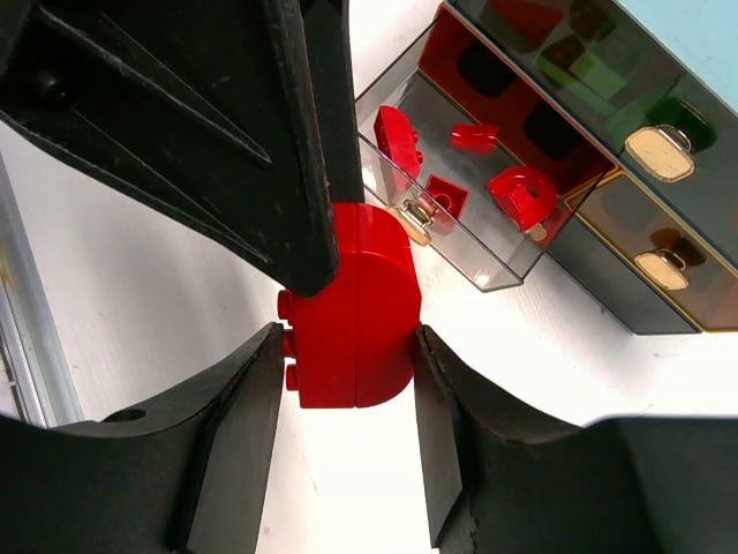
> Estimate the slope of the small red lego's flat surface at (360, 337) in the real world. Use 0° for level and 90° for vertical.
40°
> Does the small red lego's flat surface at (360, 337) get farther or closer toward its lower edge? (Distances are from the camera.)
farther
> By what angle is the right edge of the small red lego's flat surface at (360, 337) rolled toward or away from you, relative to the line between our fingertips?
away by 4°
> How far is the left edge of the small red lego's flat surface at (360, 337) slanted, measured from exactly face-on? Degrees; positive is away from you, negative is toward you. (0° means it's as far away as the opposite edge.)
-3
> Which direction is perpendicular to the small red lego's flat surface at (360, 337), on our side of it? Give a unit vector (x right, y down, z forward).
[0.06, 0.52, -0.85]
